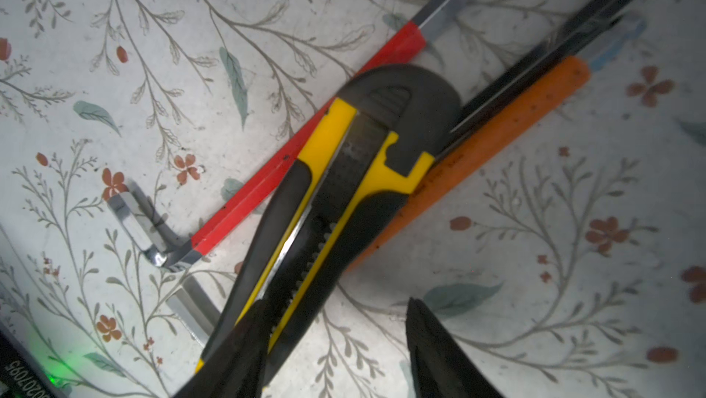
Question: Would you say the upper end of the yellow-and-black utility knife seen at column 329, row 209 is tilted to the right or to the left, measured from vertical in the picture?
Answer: right

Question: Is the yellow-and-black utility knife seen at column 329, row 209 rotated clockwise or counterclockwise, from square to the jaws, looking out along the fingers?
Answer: CW

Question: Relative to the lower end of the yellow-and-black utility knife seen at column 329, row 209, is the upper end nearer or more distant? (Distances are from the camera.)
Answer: nearer

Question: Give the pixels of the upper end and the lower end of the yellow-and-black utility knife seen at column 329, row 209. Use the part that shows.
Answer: column 425, row 65 and column 212, row 383

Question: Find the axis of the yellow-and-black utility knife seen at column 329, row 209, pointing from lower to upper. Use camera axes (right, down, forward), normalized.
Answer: (0.57, -0.78, -0.25)

